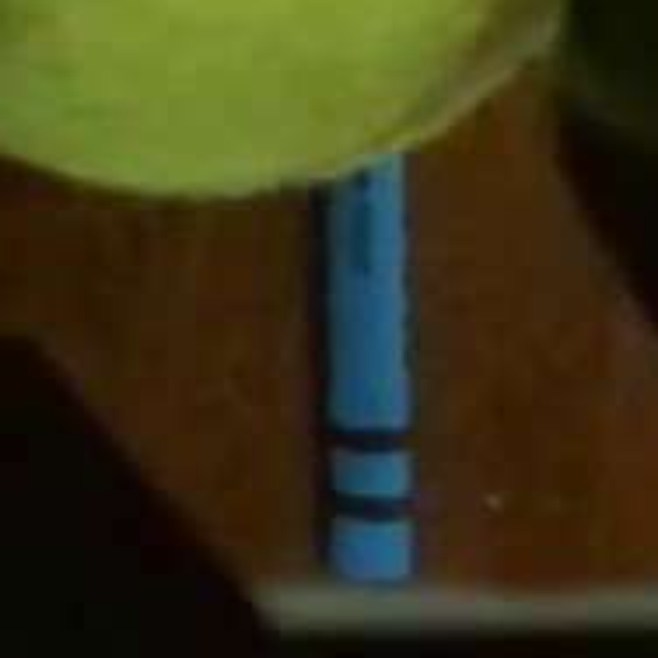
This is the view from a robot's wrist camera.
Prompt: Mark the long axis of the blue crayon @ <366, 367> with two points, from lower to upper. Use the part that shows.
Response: <370, 584> and <362, 158>

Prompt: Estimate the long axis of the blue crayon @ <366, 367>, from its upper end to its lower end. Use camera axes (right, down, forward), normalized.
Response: x=-0.01, y=0.97, z=0.24

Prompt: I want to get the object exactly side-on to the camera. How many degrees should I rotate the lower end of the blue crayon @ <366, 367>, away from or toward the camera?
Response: Turn it 15 degrees toward the camera

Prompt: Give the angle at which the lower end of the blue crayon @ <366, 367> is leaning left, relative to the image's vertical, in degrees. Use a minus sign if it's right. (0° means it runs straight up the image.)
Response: -1

